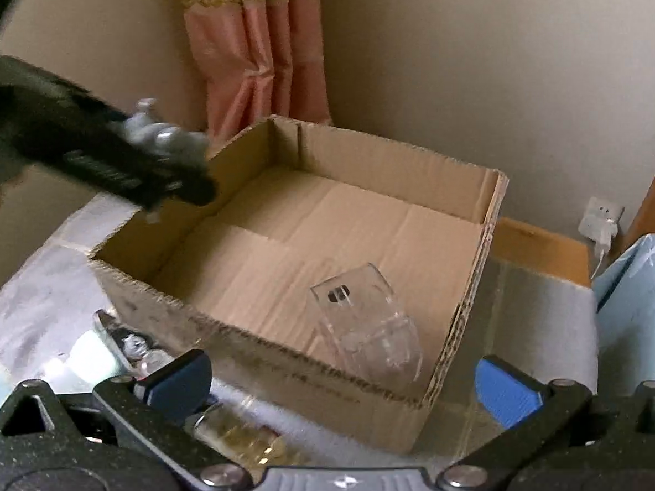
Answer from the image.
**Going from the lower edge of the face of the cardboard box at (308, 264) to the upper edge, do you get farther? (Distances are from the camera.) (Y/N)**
Y

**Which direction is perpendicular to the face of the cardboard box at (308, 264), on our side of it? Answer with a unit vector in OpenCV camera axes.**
(0.01, -0.73, -0.68)

